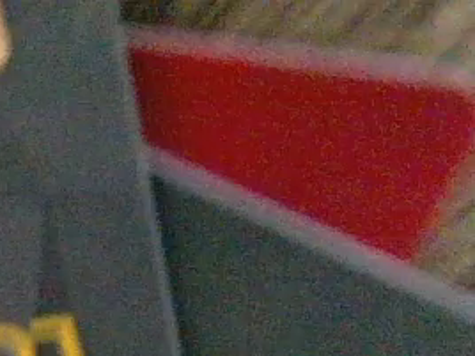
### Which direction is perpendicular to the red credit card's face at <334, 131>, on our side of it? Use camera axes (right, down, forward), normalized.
[0.17, 0.19, -0.97]

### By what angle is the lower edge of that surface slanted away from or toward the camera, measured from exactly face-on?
9° away from the camera

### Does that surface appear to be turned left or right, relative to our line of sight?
Right

